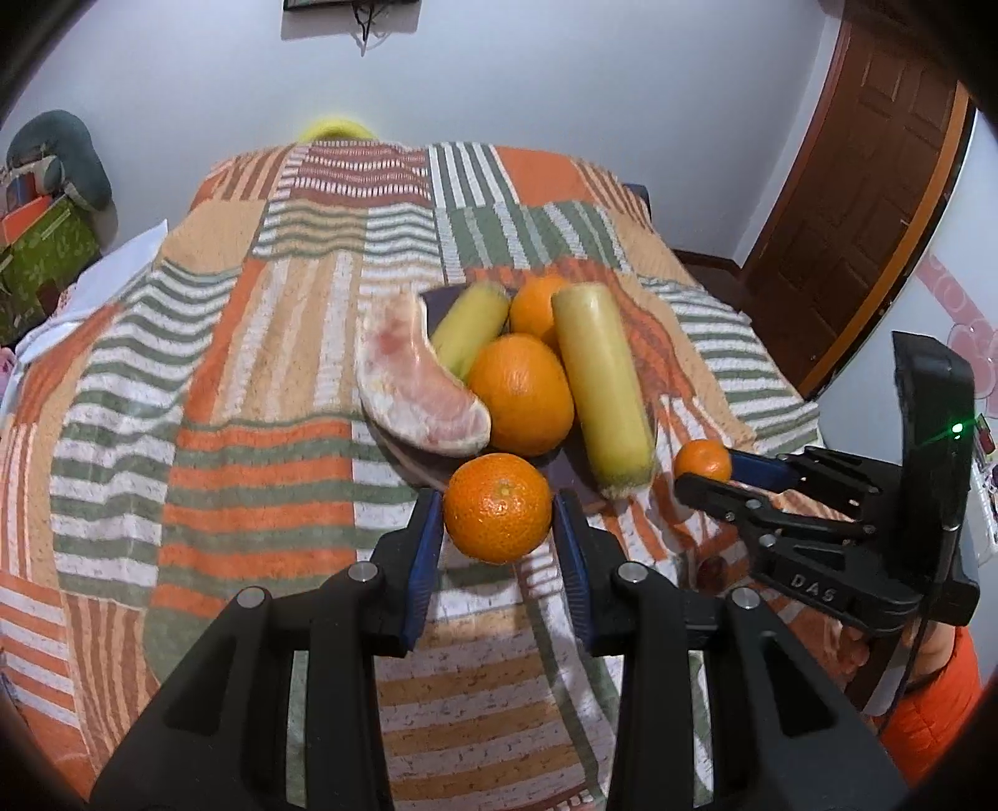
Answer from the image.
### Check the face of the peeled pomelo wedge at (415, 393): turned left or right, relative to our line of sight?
left

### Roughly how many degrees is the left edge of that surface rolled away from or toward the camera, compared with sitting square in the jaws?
away by 5°

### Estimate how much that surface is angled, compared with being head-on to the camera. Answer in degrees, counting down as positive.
-32

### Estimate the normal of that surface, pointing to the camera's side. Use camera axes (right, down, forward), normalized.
(-0.08, -0.49, -0.87)

